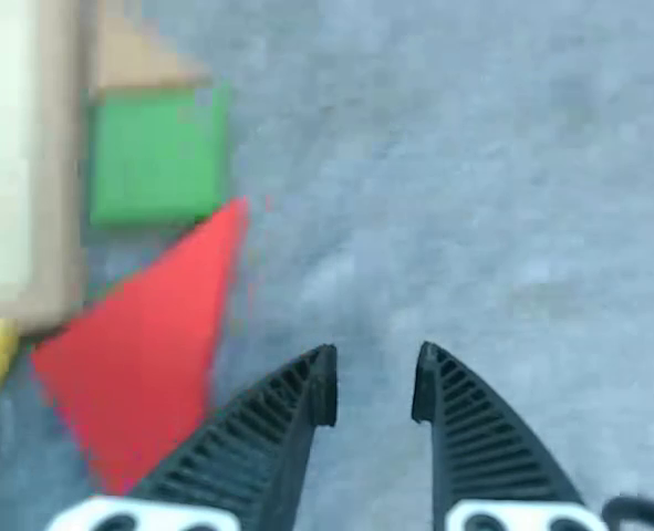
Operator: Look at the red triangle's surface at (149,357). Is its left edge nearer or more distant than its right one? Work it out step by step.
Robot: Normal (right, down, forward): [-0.10, -0.17, -0.98]
Result: More distant.
